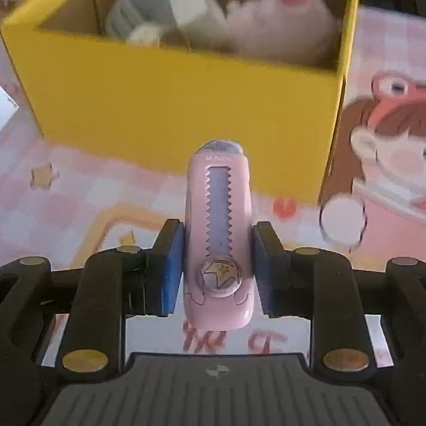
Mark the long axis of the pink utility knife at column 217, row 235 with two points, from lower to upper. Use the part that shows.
column 218, row 330 and column 217, row 140

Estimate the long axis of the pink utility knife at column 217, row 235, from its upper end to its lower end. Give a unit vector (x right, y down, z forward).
x=0.00, y=0.91, z=-0.41

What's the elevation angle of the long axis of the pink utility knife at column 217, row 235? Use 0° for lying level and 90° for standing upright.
9°.

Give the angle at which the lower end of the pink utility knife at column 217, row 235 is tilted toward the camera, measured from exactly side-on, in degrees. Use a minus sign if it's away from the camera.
22

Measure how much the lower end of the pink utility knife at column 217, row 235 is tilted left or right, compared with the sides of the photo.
0°.

